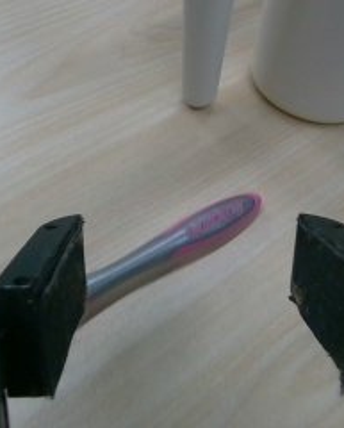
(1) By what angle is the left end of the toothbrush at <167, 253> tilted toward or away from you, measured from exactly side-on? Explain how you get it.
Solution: Ends: left <70, 308>; right <262, 199>
Axis, right to left (right, down, forward): [-0.84, 0.45, -0.30]
Result: 15 deg toward
